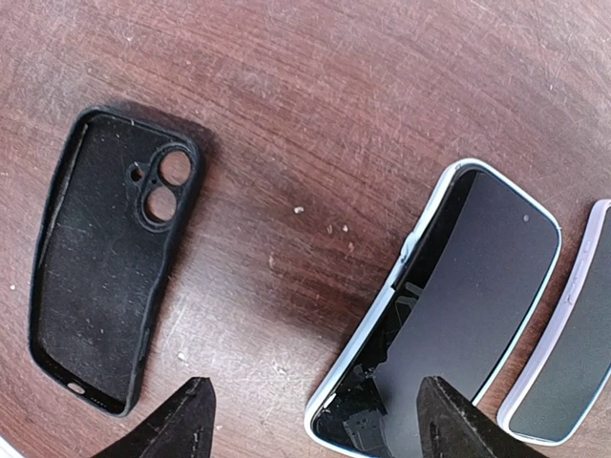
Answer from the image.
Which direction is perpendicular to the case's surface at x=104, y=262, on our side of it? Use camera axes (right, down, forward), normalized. x=0.00, y=0.04, z=-1.00
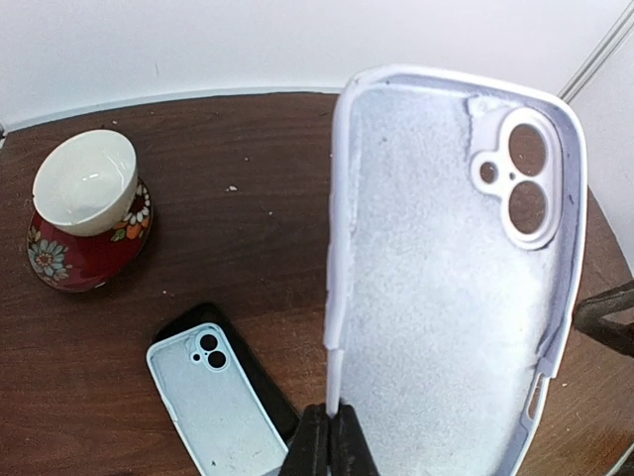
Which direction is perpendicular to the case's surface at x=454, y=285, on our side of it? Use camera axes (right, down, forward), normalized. x=-0.02, y=0.14, z=-0.99
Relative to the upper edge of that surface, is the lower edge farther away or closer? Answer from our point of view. Farther away
